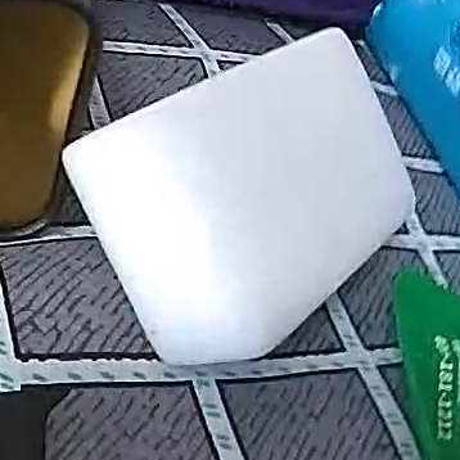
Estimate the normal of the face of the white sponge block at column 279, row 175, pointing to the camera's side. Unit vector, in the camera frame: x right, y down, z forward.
[0.70, -0.22, -0.68]
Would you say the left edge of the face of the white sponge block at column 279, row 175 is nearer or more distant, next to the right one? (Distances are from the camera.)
Nearer
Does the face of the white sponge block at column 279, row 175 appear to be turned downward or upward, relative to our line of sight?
Up
